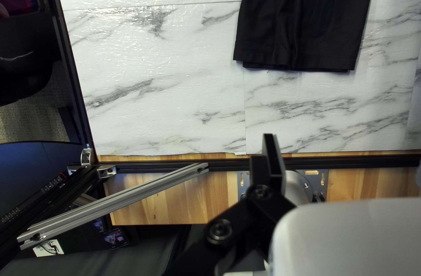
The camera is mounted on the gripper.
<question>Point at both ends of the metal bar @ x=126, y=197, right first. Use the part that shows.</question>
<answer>x=208, y=165 and x=17, y=240</answer>
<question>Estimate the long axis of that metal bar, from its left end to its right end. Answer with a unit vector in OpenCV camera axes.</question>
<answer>(0.82, -0.26, 0.52)</answer>
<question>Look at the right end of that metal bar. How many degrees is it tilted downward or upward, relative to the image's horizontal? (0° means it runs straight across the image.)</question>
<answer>upward by 21 degrees</answer>
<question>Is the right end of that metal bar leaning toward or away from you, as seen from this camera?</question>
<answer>away from me</answer>
